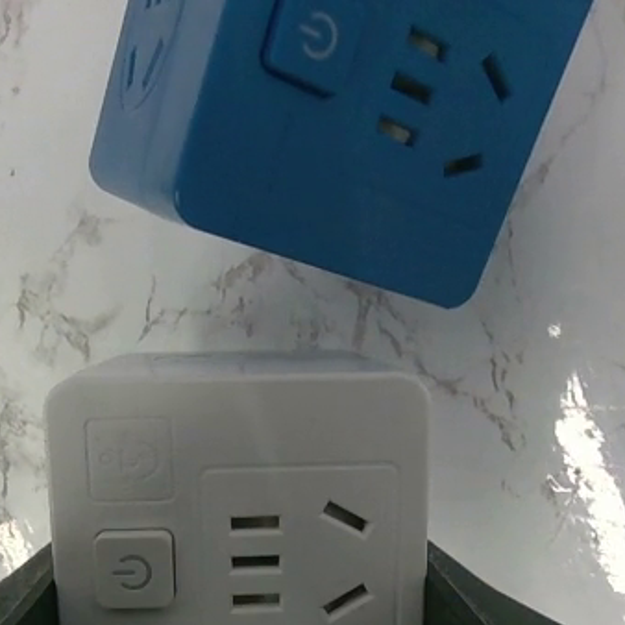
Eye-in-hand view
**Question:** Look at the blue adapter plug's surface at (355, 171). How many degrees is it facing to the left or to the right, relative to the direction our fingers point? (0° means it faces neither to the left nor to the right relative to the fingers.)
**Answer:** 24 deg right.

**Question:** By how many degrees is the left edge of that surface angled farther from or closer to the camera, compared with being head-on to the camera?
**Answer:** 30 deg closer.

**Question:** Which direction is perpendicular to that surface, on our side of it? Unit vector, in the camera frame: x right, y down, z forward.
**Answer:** (0.45, 0.26, -0.86)

